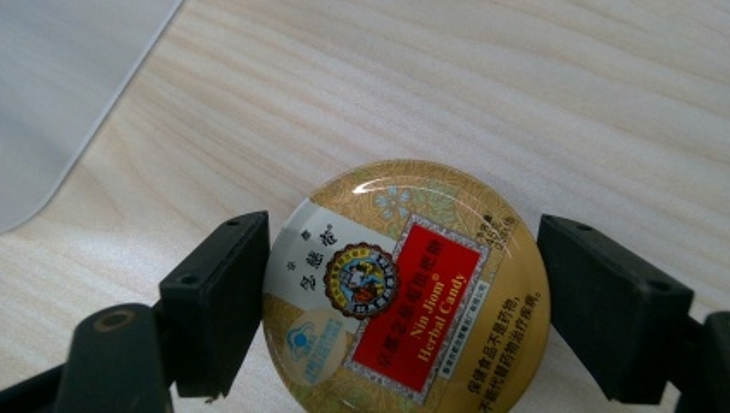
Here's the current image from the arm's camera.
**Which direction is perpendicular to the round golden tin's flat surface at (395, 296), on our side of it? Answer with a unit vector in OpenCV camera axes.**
x=-0.05, y=-0.06, z=-1.00

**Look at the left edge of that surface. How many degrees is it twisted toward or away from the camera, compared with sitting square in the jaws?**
away from the camera by 3 deg

